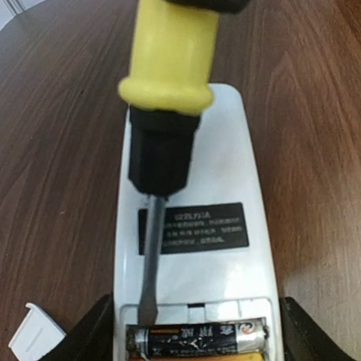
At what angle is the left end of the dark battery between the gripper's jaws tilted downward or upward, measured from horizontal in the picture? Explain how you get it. Ends: left <126, 338>; right <267, 335>
Result: 1 deg down
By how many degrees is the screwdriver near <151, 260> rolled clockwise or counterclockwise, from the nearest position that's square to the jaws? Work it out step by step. Ends: upper <158, 195>; lower <146, 325>
Axis, lower to upper (right, down, forward): [0.13, -0.89, -0.44]
Fingers: [0.05, -0.47, 0.88]
Result: 9 deg CW
